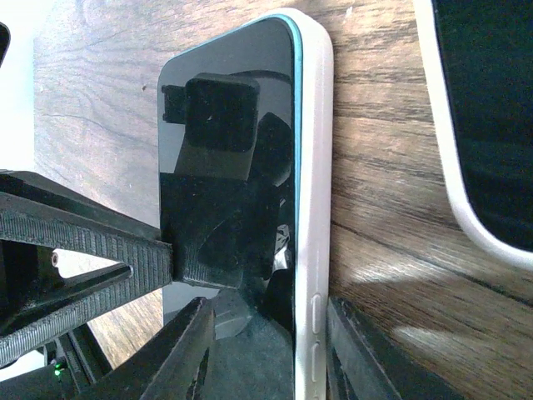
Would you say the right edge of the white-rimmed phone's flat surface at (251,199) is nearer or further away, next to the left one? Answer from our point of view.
Nearer
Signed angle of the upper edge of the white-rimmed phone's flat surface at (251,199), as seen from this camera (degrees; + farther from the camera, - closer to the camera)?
-3
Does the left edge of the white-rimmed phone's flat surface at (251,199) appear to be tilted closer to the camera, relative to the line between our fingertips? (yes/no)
No
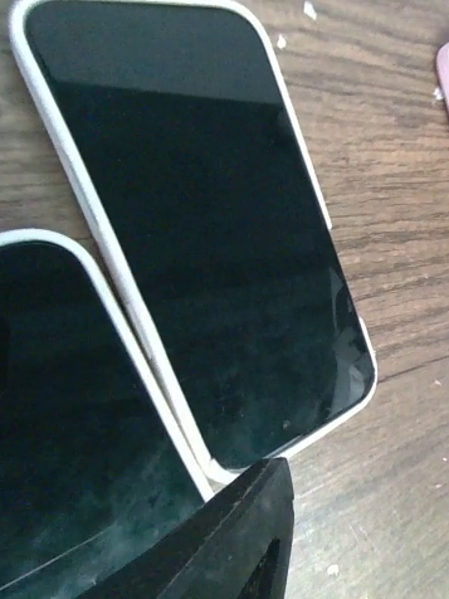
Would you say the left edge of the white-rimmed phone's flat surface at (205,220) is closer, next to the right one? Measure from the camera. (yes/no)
Yes
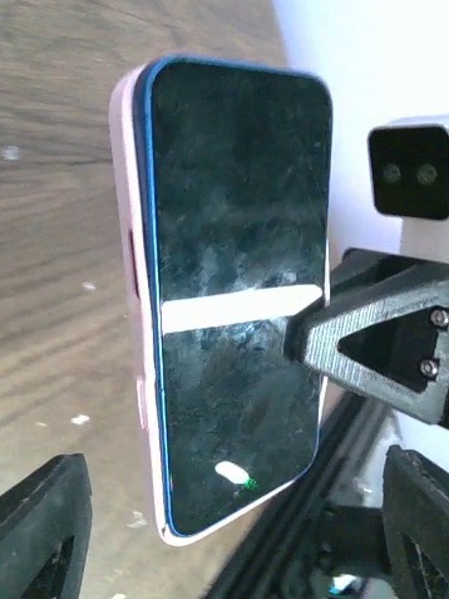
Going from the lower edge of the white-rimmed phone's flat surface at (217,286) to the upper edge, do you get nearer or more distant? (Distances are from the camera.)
Nearer
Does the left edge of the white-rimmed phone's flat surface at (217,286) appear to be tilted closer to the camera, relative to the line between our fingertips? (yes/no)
Yes
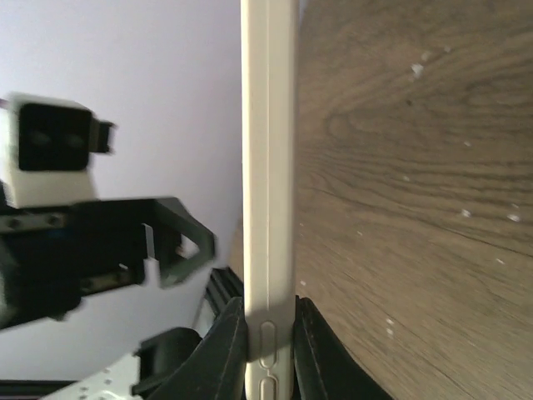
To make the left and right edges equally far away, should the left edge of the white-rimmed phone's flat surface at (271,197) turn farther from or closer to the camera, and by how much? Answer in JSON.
{"turn": "farther", "degrees": 5}
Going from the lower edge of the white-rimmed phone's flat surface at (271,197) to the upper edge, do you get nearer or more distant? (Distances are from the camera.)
Nearer
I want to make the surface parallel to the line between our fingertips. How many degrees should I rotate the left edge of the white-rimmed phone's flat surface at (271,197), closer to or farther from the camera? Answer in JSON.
{"turn": "farther", "degrees": 5}
